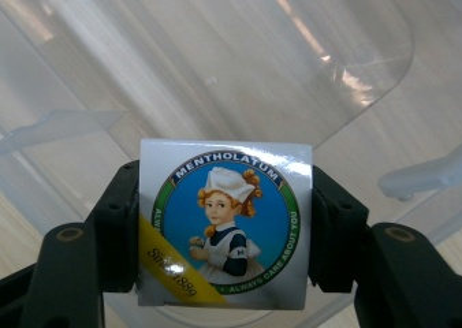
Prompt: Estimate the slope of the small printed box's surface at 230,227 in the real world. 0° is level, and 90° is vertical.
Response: 14 degrees

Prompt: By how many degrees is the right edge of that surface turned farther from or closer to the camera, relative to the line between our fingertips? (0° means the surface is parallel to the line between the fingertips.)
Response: farther by 1 degree

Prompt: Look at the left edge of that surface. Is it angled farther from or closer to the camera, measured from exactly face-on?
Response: closer

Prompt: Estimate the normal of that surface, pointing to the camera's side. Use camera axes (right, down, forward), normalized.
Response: (0.15, -0.08, -0.99)

